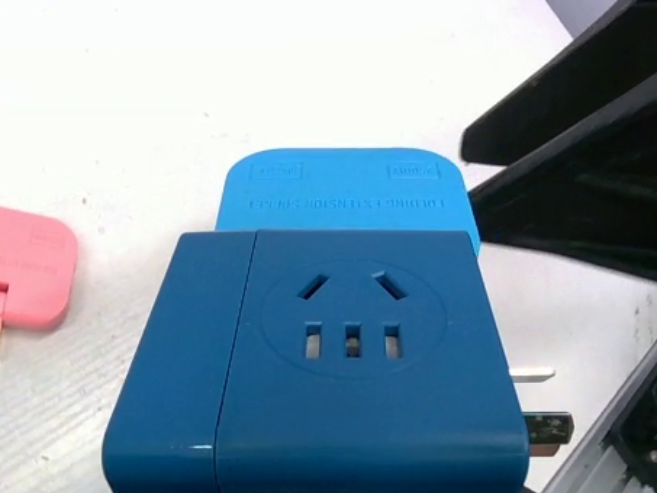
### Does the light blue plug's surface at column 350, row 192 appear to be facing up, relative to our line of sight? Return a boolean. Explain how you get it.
Normal (right, down, forward): [-0.03, -0.77, -0.64]
Result: true

